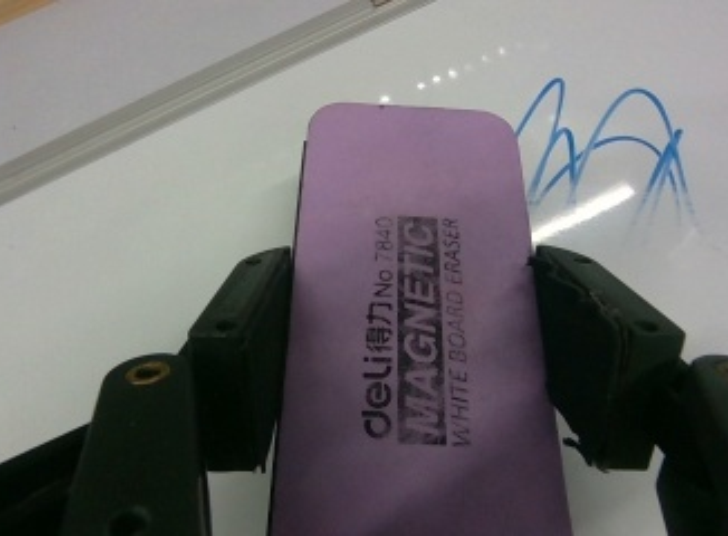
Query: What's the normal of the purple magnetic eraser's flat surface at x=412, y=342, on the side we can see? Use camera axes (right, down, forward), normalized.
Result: [0.05, -0.41, -0.91]
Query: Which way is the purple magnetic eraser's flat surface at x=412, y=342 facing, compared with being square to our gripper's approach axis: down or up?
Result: Up.
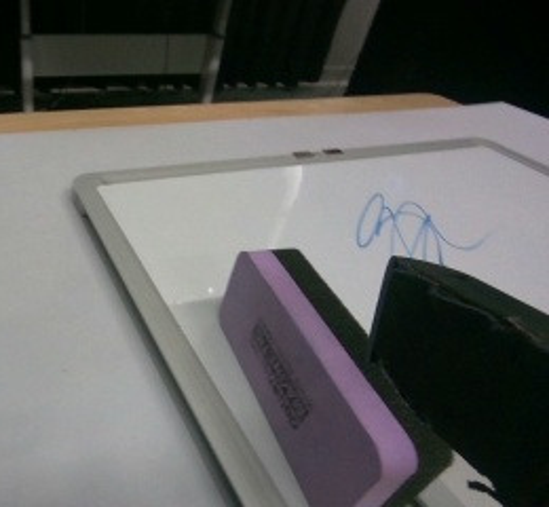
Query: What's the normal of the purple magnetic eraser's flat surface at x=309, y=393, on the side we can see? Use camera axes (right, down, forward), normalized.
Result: [-0.84, 0.04, -0.54]
